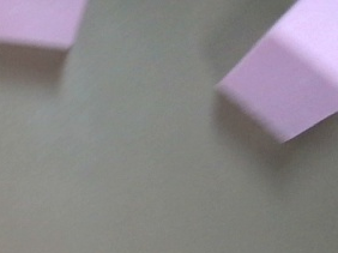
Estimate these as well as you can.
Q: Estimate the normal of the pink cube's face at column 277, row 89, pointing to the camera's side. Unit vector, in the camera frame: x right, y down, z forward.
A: (-0.65, 0.65, -0.39)
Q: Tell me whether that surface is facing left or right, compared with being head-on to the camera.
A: left
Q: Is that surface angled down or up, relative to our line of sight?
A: down
